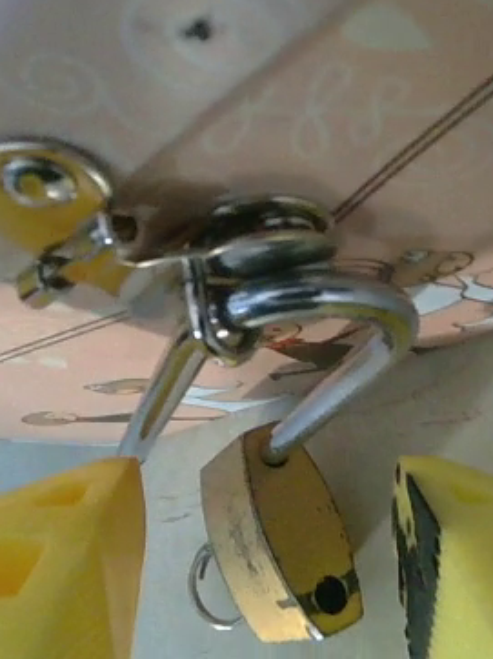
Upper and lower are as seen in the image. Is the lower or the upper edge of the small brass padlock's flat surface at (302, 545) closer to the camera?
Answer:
the lower edge
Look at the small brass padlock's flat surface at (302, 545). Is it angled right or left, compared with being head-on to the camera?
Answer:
right
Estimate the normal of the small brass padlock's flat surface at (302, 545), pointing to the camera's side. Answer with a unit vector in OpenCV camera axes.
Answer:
(0.57, -0.49, -0.66)
